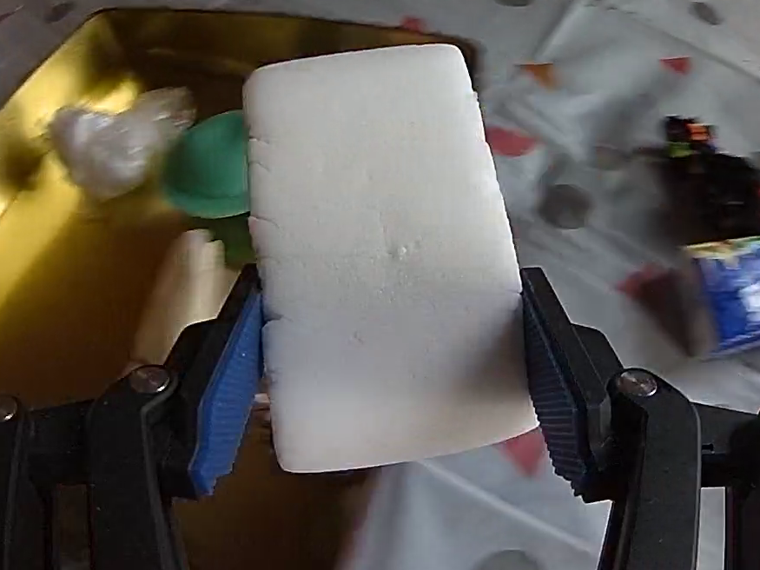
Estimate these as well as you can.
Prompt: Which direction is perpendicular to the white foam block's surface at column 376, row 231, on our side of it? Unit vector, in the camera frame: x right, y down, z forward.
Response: [0.02, -0.15, -0.99]

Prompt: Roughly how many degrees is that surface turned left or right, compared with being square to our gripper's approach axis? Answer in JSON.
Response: {"direction": "right", "degrees": 3}

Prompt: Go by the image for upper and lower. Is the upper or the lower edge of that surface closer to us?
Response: lower

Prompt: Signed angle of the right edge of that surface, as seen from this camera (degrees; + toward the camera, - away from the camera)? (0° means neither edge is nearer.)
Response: -1

